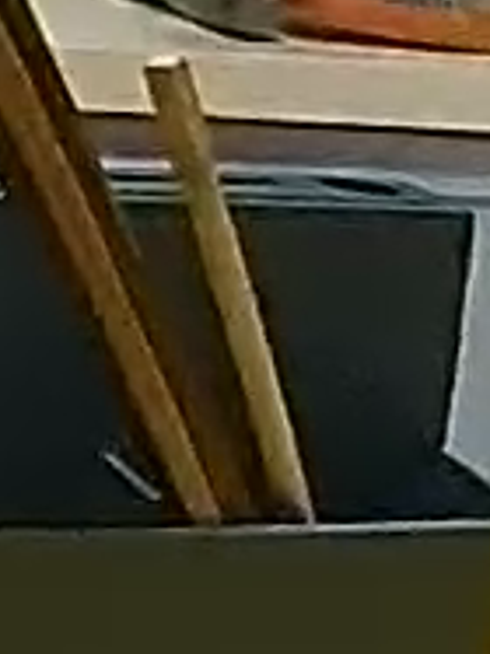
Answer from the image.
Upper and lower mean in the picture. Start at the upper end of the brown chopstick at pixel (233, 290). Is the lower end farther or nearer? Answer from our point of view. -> farther
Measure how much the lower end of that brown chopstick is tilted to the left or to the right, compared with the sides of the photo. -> 16° right
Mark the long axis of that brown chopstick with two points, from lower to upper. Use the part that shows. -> (298, 524) and (161, 59)
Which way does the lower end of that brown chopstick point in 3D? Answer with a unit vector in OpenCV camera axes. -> (0.24, 0.83, 0.50)
